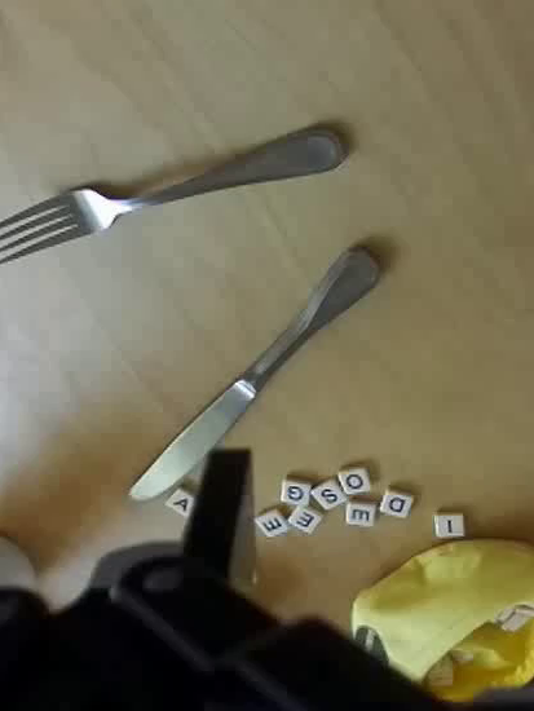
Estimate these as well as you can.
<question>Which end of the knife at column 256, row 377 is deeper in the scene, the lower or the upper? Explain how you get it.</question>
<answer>Ends: lower column 136, row 502; upper column 372, row 256
Axis, upper to lower (right, down, forward): x=-0.59, y=0.62, z=0.51
Result: The lower end</answer>
